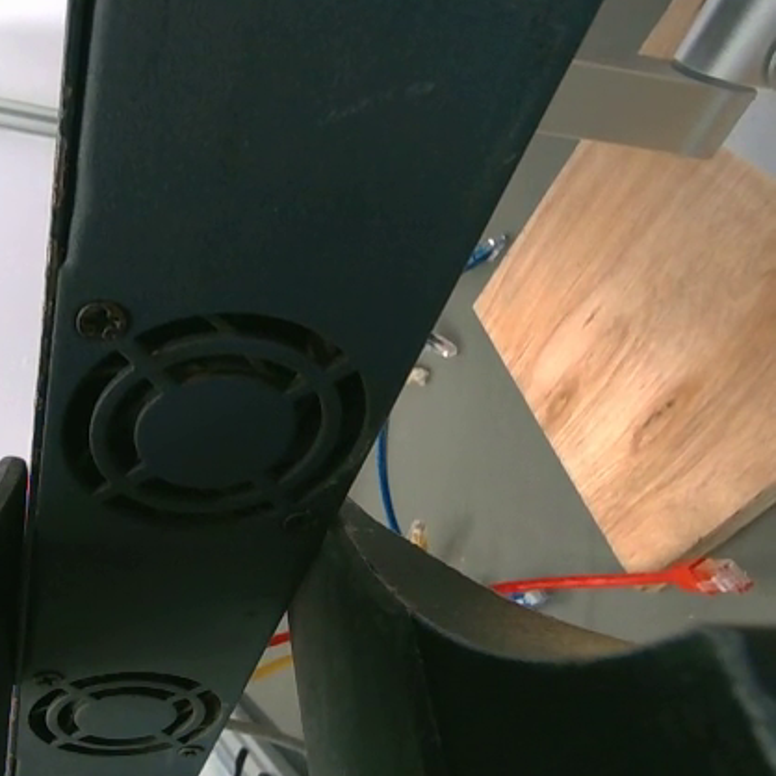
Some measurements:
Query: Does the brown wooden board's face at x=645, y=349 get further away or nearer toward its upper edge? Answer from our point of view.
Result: further away
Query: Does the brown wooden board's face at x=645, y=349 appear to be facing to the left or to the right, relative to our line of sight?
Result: to the left
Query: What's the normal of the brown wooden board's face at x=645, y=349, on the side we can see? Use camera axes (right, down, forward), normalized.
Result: x=-0.87, y=-0.11, z=-0.48
